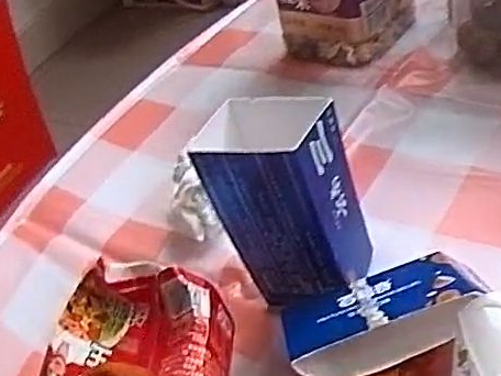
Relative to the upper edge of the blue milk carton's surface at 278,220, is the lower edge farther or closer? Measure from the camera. farther
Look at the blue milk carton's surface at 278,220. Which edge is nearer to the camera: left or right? right
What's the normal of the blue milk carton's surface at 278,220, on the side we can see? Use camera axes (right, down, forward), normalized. x=-0.31, y=0.68, z=-0.67
